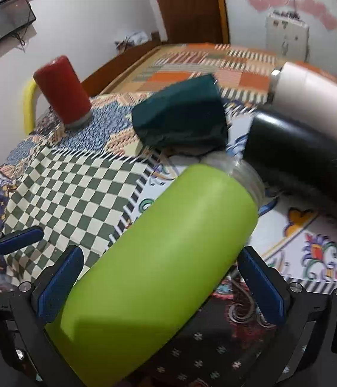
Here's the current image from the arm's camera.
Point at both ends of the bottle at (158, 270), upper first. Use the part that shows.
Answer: (244, 161) and (59, 362)
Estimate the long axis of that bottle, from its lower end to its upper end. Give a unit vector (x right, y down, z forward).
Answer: x=0.65, y=-0.69, z=0.33
